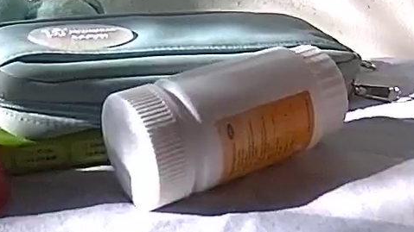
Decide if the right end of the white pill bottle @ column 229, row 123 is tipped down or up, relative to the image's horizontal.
up

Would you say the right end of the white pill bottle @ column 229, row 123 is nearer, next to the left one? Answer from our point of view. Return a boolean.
false

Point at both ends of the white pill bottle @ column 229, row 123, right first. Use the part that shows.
column 345, row 80 and column 113, row 167

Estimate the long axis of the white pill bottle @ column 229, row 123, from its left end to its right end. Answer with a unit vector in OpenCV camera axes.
x=0.83, y=-0.31, z=0.47

